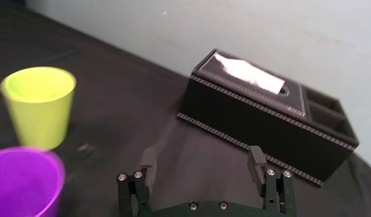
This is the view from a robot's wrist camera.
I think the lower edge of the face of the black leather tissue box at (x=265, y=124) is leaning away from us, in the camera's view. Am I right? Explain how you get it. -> Normal (right, down, forward): x=-0.37, y=0.49, z=-0.79
Result: yes
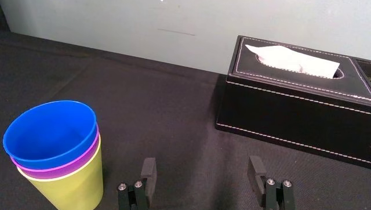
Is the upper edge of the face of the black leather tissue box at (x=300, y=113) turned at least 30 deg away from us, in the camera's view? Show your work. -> Normal (right, down, forward): x=-0.28, y=0.63, z=-0.73
Result: no
